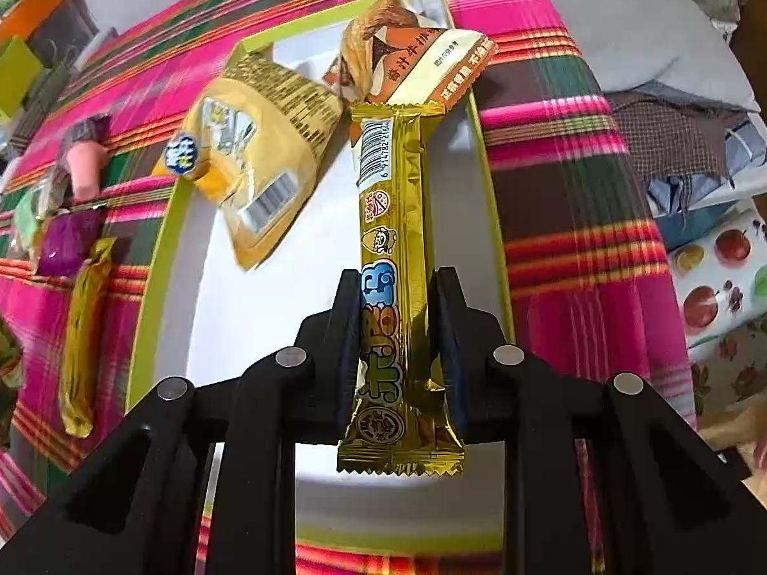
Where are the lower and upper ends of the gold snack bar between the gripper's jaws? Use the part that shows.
(403, 477) and (388, 102)
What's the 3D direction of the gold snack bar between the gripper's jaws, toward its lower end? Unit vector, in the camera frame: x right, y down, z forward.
(0.03, 0.97, -0.23)
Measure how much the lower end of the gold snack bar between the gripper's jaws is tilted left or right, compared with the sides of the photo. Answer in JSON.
{"direction": "right", "degrees": 2}
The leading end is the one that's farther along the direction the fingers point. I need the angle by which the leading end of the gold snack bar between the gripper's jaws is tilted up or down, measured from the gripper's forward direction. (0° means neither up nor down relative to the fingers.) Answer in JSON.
{"direction": "up", "degrees": 46}
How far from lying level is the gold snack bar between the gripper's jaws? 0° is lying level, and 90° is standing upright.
8°.
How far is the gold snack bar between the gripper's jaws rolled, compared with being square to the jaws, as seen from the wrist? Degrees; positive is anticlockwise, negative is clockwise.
3
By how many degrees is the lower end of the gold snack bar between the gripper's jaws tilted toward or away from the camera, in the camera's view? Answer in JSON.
{"direction": "toward", "degrees": 16}
